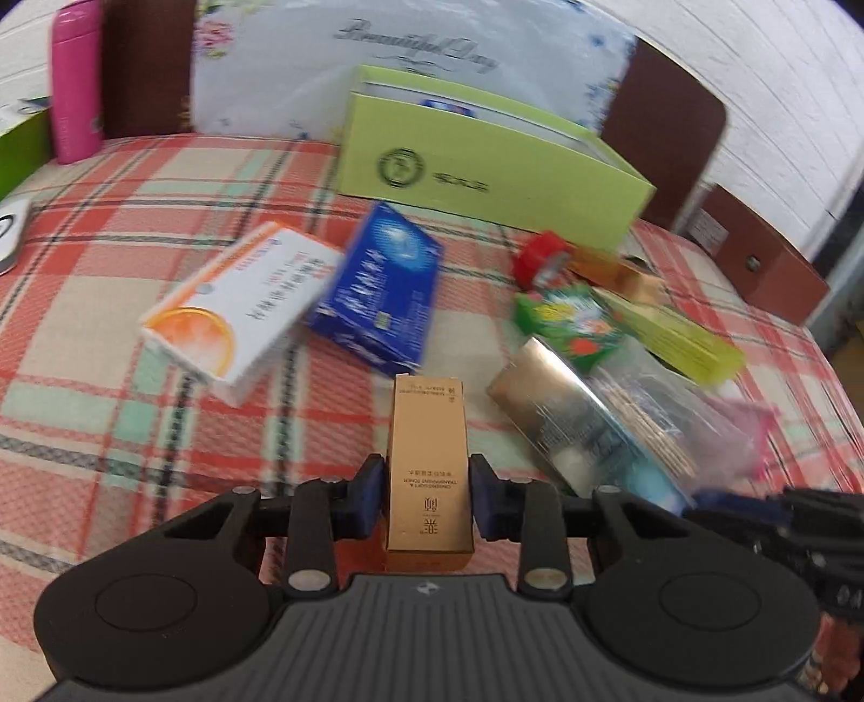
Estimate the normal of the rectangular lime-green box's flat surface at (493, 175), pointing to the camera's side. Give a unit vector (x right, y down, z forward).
[0.09, 0.77, -0.63]
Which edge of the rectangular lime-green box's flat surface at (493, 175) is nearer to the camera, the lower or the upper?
Upper.
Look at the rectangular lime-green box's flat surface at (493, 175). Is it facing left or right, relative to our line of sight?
Right.
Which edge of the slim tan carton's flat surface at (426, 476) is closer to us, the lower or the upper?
Lower.
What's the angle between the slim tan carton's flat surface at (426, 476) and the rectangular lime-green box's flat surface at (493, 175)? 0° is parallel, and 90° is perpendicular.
88 deg.
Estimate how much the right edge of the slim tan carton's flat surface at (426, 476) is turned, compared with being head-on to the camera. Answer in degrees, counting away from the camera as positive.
5
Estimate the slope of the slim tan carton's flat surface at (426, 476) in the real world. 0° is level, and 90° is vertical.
11 deg.
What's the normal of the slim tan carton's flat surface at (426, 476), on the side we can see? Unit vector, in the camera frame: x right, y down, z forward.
[0.09, -0.66, -0.74]
